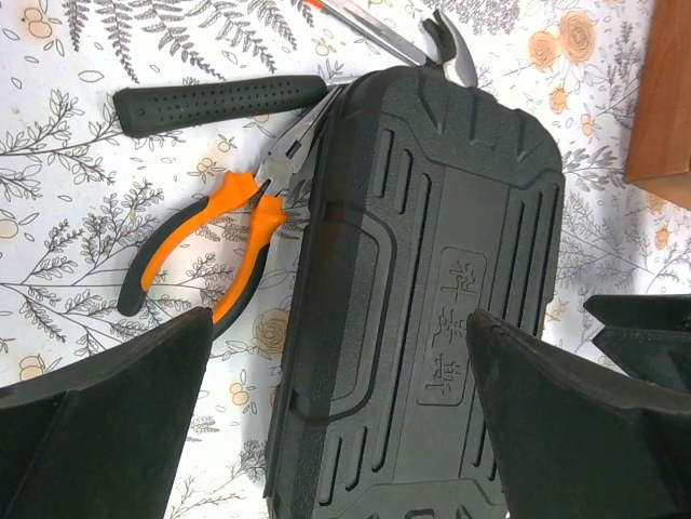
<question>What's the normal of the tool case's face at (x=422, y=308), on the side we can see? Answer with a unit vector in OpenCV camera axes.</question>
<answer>(0.38, 0.03, -0.92)</answer>
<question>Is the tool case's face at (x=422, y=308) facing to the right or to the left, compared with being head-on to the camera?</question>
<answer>right</answer>
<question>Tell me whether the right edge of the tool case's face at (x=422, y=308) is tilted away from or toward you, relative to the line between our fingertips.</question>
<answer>away</answer>
